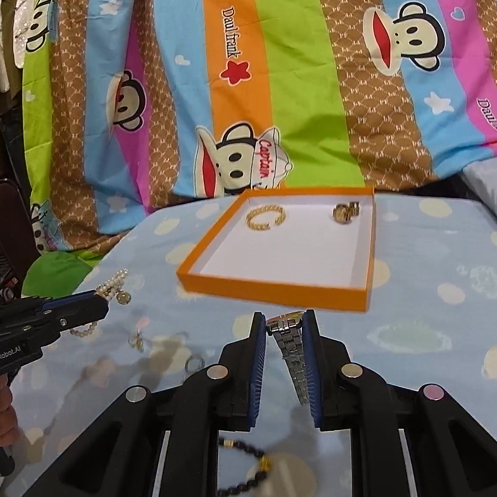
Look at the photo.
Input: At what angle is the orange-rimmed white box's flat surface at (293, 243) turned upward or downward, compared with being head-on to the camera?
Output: upward by 53°
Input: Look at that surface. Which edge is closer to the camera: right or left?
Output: the right edge
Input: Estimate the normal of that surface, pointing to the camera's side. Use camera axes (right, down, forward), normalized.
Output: [-0.26, -0.77, -0.58]
